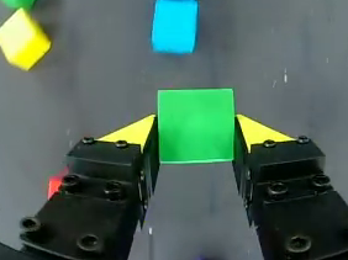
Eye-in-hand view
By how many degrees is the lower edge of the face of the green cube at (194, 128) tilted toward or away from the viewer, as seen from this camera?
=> toward by 5 degrees
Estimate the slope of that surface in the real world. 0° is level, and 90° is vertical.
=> 6 degrees
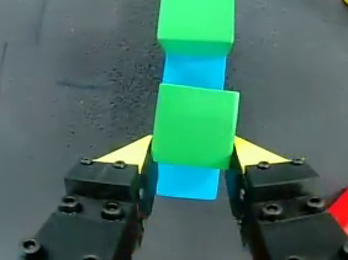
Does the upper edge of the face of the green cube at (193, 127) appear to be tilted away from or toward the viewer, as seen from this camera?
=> toward
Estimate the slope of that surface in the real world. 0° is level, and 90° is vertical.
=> 7 degrees
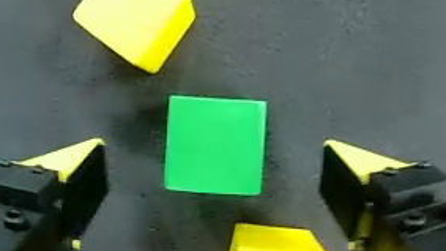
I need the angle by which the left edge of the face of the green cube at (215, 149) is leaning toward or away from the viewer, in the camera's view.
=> away by 1 degree
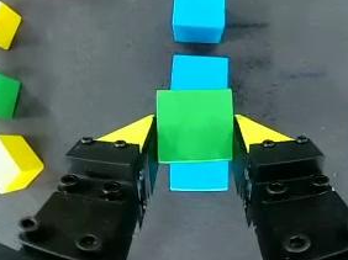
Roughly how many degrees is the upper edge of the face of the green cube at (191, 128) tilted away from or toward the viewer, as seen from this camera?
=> toward by 1 degree
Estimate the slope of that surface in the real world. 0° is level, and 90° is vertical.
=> 1 degree
